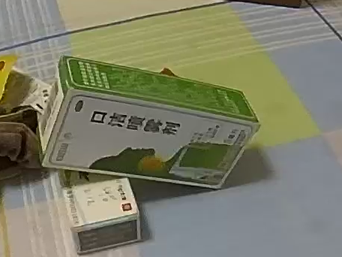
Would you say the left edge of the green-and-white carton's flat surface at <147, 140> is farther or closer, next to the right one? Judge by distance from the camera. closer
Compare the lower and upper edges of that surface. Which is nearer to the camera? upper
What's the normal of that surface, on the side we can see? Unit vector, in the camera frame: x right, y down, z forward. [0.28, 0.62, -0.73]
